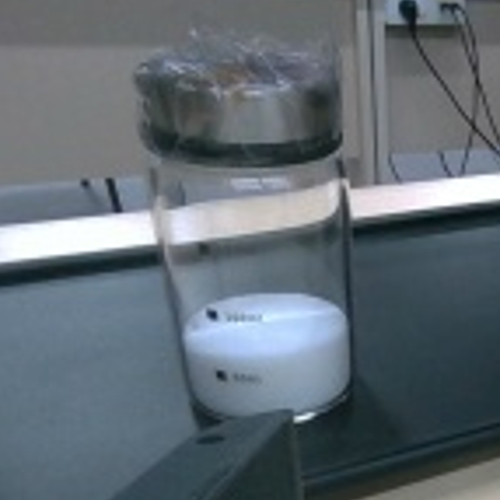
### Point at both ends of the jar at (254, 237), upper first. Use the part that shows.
(234, 34) and (274, 421)

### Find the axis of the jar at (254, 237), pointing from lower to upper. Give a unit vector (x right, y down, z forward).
(-0.07, -0.94, -0.34)

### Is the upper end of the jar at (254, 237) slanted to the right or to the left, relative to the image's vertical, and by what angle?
6 deg left

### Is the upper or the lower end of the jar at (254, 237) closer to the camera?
upper

